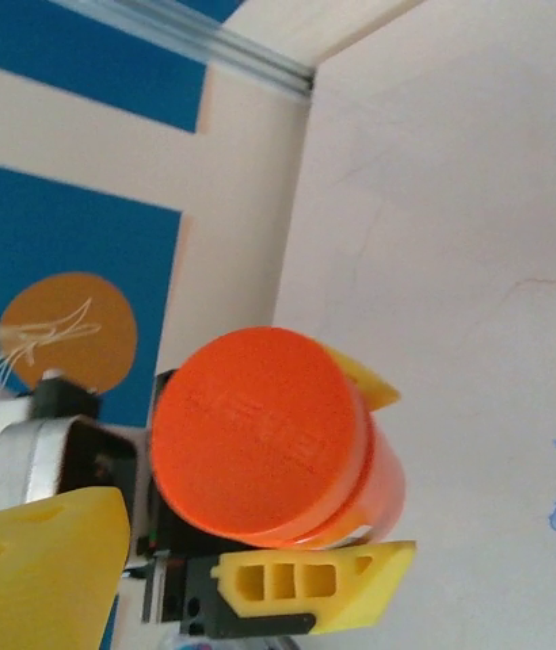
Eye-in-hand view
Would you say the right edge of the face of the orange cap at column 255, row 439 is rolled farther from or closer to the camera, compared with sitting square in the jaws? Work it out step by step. Normal (right, down, forward): (-0.26, -0.42, -0.87)
Line between the fingertips: (0.99, 0.01, -0.13)
Result: closer
